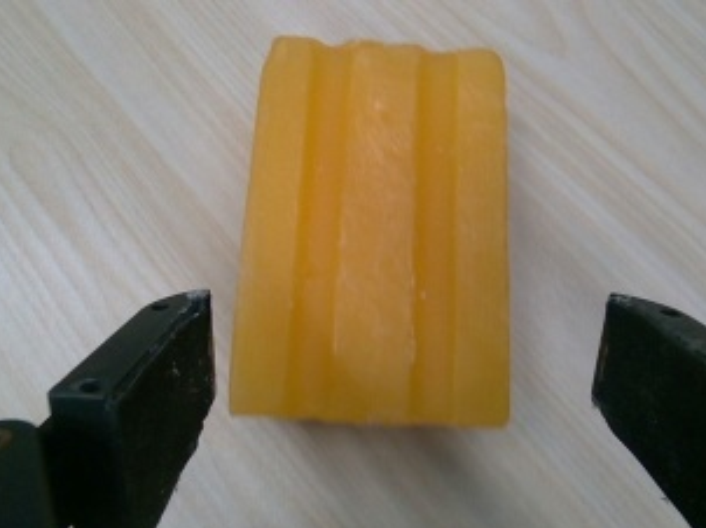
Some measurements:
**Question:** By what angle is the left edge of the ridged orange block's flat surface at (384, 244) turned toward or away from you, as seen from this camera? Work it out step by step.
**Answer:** Normal (right, down, forward): x=0.02, y=-0.24, z=-0.97
Result: 5° toward

